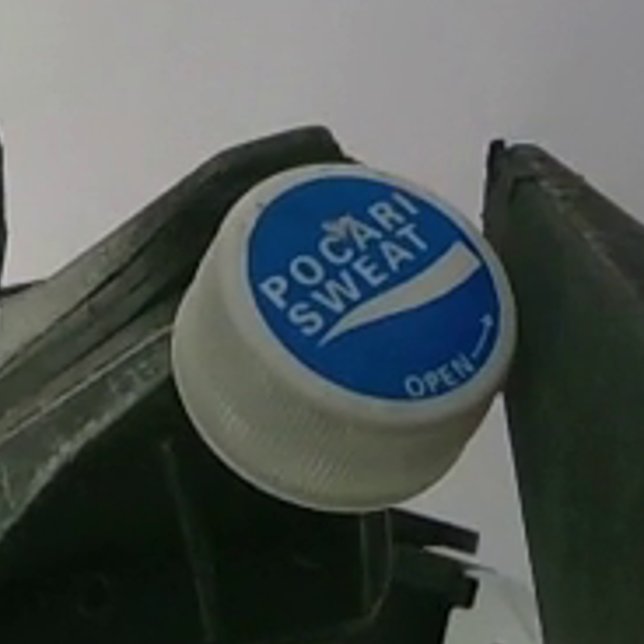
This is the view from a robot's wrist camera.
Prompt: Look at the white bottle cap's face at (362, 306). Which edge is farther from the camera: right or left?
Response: right

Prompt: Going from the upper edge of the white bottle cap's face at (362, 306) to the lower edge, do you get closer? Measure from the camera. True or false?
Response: true

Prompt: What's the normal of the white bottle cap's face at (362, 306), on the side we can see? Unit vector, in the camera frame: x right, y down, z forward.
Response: (0.17, -0.60, -0.78)

